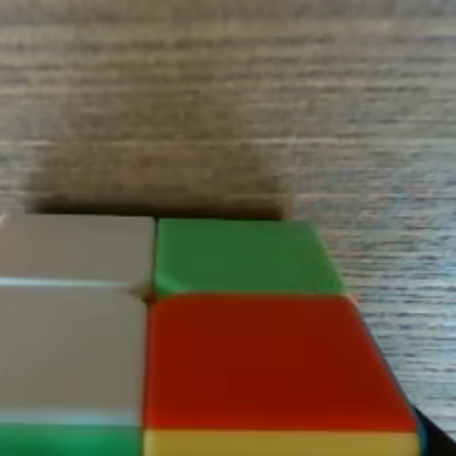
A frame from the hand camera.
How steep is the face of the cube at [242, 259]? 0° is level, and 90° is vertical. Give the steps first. Normal (right, down, forward): [0.05, -0.93, -0.37]
Up: [0.08, 0.42, -0.90]
Result: 87°.
